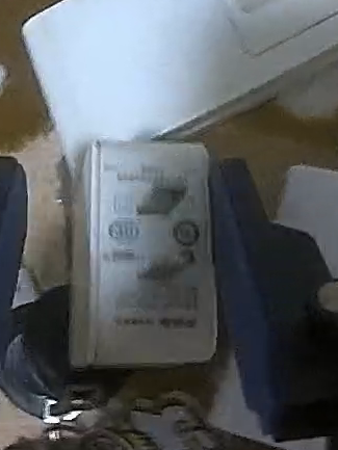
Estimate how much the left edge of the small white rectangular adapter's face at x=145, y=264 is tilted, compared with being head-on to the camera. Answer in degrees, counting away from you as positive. 2
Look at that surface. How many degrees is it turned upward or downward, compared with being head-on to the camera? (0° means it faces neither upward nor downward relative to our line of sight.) 0 deg
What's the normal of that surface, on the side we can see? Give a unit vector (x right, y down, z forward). (0.01, -0.06, -1.00)
